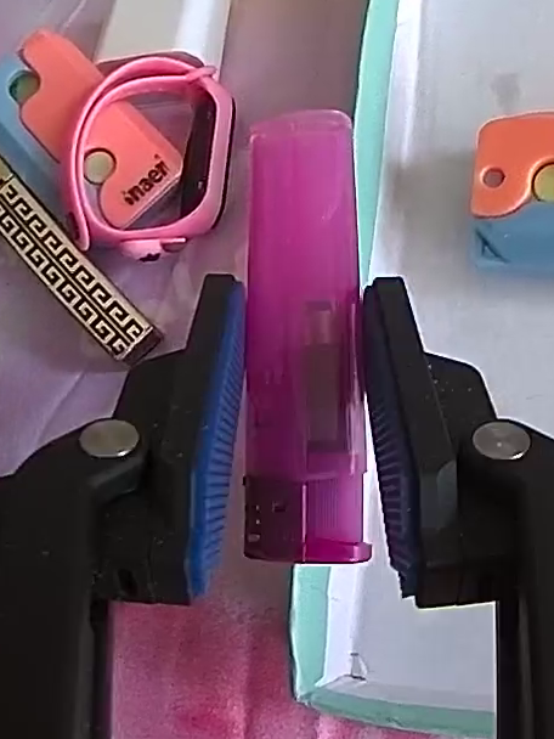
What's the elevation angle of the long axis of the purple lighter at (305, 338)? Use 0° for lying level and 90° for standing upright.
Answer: 5°
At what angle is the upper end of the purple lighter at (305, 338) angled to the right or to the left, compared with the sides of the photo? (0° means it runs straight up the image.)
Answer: 1° left
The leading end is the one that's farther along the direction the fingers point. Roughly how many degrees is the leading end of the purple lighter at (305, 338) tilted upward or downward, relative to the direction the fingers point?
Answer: 45° up
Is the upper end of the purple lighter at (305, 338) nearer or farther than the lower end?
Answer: farther
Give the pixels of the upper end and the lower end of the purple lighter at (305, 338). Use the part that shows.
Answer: (301, 111) and (309, 563)
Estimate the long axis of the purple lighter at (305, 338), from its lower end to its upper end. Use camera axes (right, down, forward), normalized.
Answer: x=0.00, y=-0.98, z=0.17
